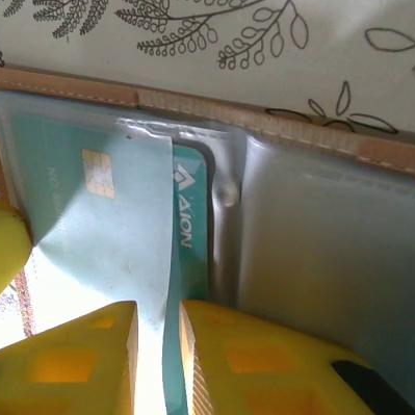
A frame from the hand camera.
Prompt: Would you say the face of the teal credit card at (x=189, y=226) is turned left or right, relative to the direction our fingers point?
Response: Left

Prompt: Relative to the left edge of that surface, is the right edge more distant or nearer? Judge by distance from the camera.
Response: Nearer

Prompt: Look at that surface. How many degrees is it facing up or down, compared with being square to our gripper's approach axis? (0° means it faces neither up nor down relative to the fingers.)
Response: Down by 1°

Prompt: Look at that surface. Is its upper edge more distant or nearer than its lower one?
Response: Nearer

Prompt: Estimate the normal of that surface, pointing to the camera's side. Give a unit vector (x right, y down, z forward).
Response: x=-0.47, y=0.45, z=-0.76

